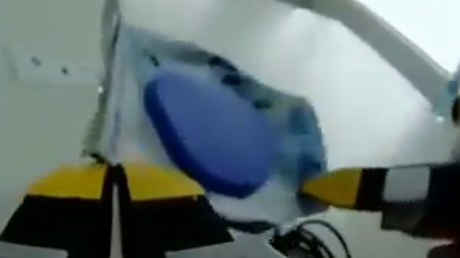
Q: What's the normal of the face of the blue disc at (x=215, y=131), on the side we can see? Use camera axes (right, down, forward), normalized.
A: (0.70, -0.50, -0.51)
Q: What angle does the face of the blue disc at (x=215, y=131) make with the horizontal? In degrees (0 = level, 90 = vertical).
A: 15 degrees
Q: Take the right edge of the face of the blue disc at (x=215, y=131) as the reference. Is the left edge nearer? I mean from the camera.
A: Yep
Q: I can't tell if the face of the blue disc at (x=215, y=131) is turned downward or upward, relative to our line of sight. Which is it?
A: Up
